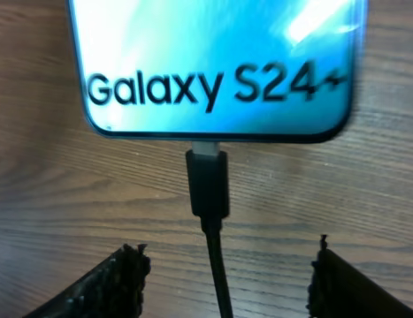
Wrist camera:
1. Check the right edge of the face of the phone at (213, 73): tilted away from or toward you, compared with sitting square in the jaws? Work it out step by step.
Normal (right, down, forward): x=-0.34, y=0.32, z=-0.89
Line between the fingertips: x=1.00, y=0.01, z=-0.09
Result: Toward
